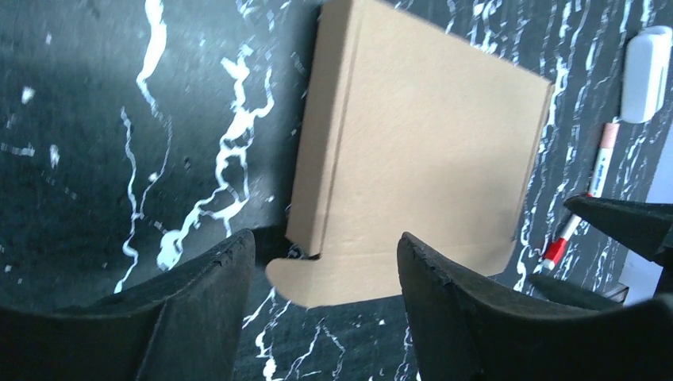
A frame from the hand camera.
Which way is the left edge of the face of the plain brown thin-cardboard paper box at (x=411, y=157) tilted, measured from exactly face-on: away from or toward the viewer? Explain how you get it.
Normal (right, down, forward): [0.56, 0.25, -0.79]
Result: toward the viewer
